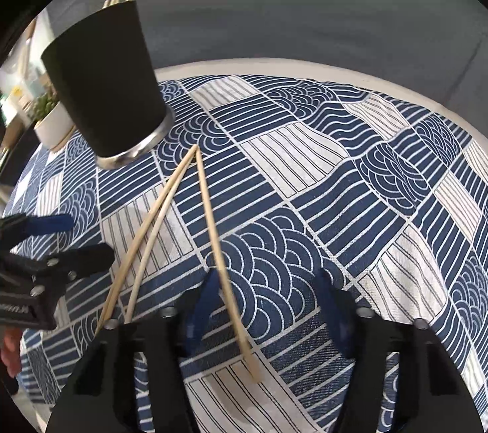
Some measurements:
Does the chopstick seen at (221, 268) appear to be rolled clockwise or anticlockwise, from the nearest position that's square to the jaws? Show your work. Ends: upper (197, 148); lower (257, 383)
Axis, lower to upper (right, down, forward): [-0.26, -0.85, 0.46]
Fingers: [0.09, -0.23, 0.97]
Result: Anticlockwise
